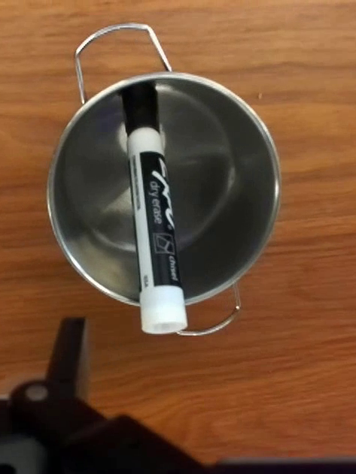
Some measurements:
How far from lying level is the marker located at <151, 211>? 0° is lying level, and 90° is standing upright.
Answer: 46°
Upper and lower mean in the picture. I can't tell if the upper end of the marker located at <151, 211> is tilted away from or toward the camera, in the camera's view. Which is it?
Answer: away from the camera
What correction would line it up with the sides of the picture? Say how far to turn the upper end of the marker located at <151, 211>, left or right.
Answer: turn it 6° right
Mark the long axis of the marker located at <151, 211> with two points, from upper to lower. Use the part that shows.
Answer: <137, 83> and <165, 333>
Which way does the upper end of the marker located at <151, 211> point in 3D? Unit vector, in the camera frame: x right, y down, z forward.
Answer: x=-0.11, y=-0.86, z=0.49
